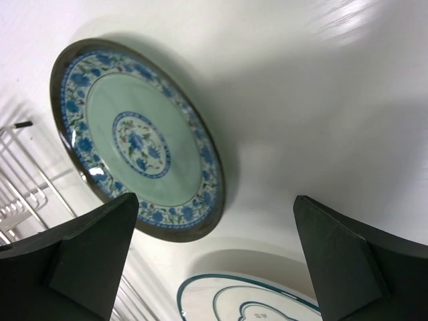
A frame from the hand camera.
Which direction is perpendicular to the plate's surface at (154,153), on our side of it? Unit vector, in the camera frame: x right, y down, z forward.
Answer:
[-0.45, 0.43, -0.78]
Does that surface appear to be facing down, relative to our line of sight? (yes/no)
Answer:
yes
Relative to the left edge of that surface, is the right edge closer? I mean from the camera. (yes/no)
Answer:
yes
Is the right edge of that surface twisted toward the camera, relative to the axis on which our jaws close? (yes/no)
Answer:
yes
